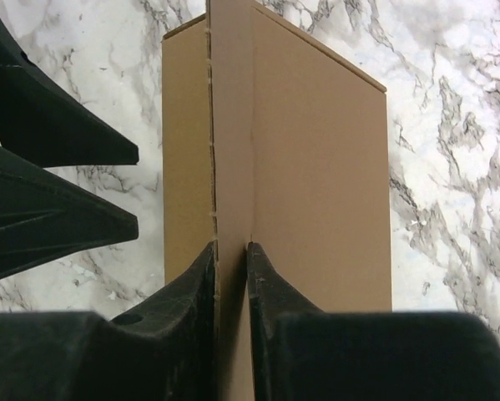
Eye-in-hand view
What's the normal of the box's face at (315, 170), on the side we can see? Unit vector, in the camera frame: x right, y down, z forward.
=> (0.77, -0.05, -0.64)
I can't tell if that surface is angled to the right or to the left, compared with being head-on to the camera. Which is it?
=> right
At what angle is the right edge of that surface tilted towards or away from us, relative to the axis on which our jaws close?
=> 51 degrees away
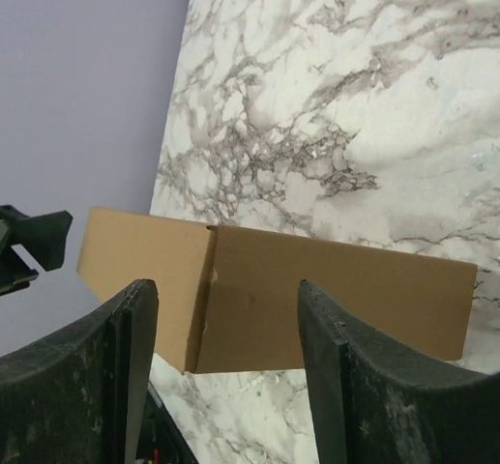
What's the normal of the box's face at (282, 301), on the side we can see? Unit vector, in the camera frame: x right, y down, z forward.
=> (0.51, 0.07, -0.86)
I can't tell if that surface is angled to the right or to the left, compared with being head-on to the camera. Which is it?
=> right
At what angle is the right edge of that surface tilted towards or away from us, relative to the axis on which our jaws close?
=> 30 degrees away
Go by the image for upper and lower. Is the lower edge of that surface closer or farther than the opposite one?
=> farther
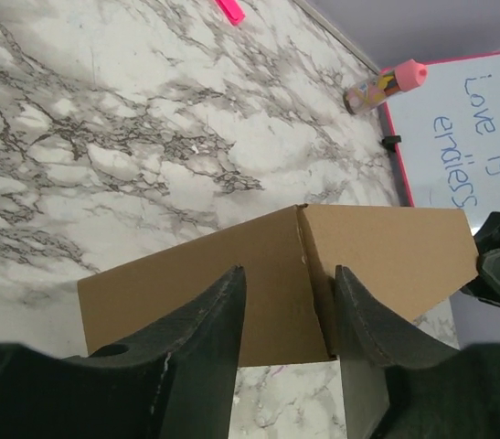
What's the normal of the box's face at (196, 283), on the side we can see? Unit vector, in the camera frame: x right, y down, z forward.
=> (-0.66, -0.03, -0.75)
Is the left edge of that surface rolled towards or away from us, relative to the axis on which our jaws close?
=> away
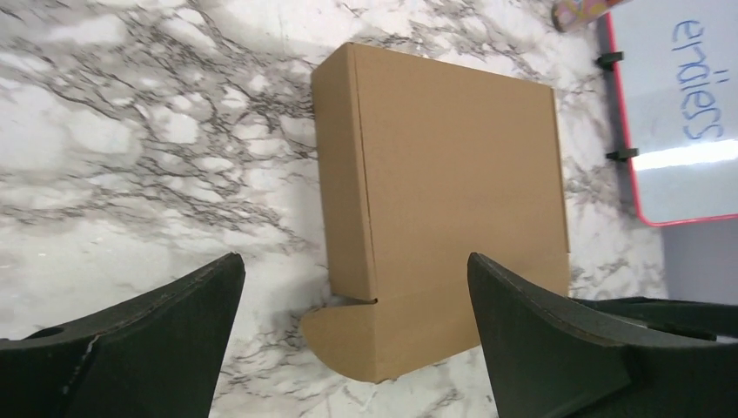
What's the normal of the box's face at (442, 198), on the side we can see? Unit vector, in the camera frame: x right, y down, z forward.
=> (0.55, -0.06, -0.83)
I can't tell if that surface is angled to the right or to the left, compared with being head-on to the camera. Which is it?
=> right
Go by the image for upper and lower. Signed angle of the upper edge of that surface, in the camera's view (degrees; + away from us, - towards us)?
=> 7
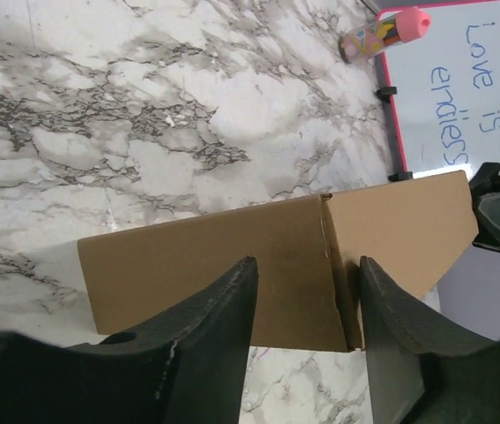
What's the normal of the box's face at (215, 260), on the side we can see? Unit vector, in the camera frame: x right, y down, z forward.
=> (-0.66, 0.15, -0.74)
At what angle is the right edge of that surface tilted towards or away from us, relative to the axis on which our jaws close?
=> 31 degrees towards
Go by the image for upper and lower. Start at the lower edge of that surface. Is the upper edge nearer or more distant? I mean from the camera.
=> nearer
